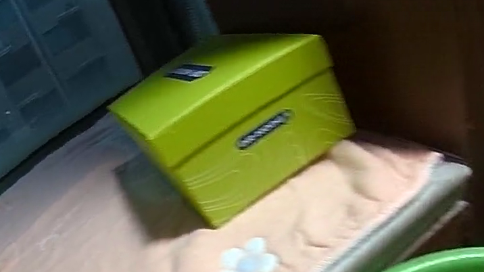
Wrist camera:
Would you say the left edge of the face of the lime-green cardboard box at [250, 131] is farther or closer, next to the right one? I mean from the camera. Closer
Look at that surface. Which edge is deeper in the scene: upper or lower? Lower
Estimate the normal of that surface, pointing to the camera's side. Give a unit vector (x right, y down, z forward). (0.42, 0.21, -0.89)
